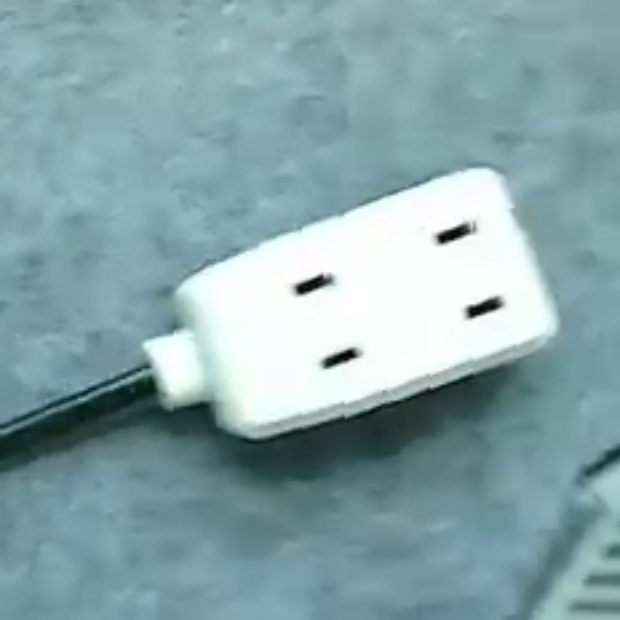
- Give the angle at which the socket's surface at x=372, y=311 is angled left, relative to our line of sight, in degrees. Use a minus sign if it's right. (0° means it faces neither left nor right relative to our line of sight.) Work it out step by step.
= Normal (right, down, forward): (0.16, -0.04, -0.99)
Result: -12
